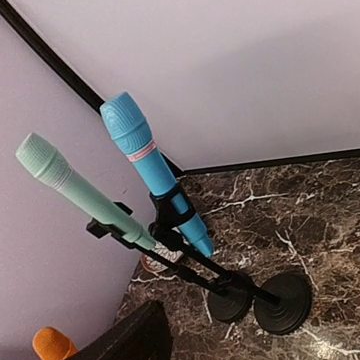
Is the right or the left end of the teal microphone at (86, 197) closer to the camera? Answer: Left.
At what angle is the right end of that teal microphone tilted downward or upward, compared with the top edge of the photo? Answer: Down by 38°.
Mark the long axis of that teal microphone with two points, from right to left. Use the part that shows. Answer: (155, 245) and (22, 142)
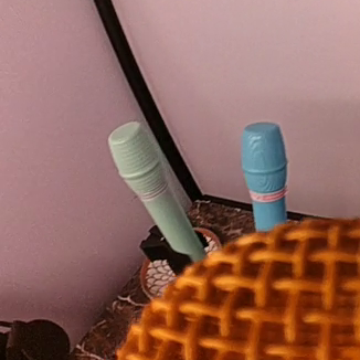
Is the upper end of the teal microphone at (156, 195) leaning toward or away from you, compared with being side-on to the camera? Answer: Toward.
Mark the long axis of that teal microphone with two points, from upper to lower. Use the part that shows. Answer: (121, 126) and (196, 262)
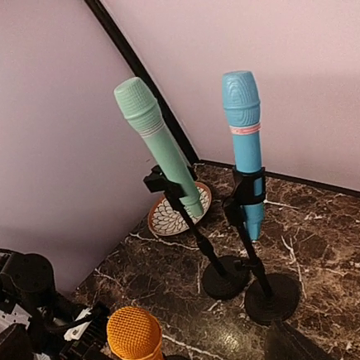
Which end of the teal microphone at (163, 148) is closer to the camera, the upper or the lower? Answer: Upper.
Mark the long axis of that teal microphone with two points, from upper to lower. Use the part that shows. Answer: (122, 82) and (202, 214)
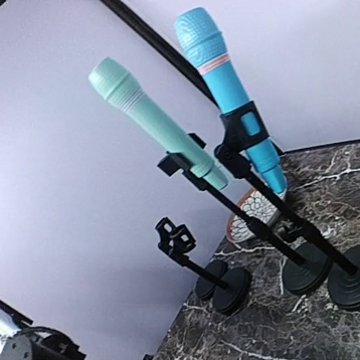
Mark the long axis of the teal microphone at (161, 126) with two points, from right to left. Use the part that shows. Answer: (226, 186) and (96, 66)
